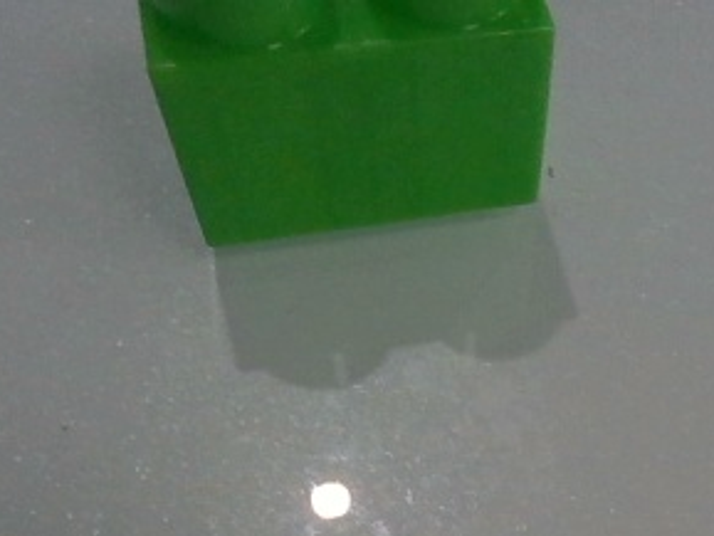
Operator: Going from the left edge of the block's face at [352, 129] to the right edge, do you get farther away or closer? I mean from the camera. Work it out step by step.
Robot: Normal (right, down, forward): (0.15, 0.76, -0.64)
Result: Farther away
